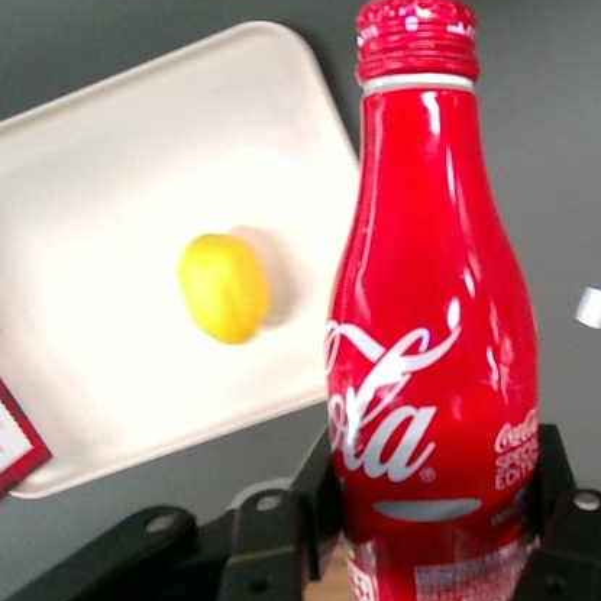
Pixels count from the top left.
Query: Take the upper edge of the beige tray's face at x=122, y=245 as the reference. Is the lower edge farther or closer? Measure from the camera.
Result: farther
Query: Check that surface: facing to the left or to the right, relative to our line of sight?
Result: left
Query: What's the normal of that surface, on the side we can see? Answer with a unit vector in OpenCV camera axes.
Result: x=-0.25, y=0.32, z=-0.91
